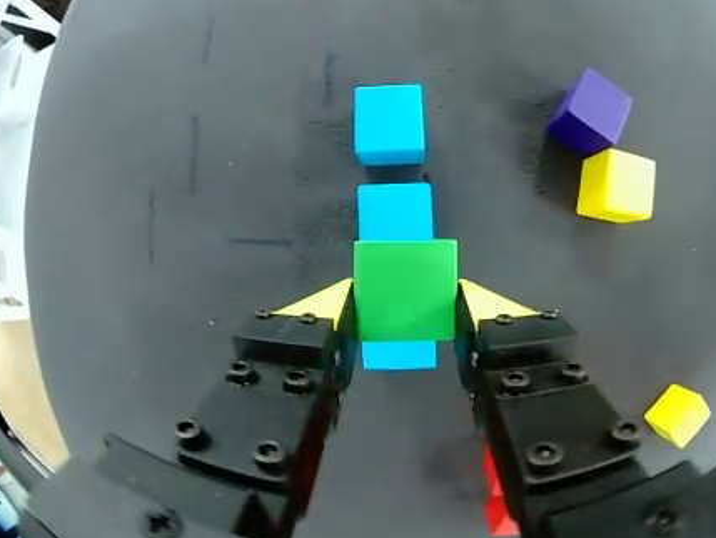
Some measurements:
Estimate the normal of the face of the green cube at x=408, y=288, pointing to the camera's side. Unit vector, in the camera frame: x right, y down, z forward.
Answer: (-0.12, -0.10, -0.99)
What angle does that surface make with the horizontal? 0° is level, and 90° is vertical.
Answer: 12°
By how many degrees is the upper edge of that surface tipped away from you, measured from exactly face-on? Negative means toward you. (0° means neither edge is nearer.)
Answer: 3
